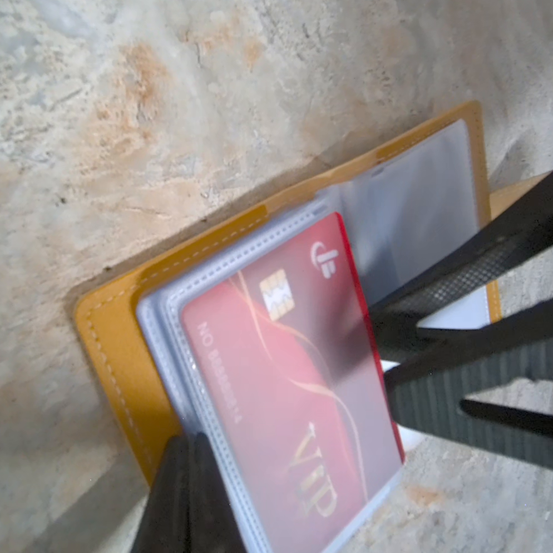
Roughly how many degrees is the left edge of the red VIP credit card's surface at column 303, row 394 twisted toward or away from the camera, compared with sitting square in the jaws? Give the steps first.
Normal (right, down, forward): x=0.62, y=0.11, z=-0.78
Line between the fingertips: x=0.97, y=-0.02, z=0.25
Result: 24° toward

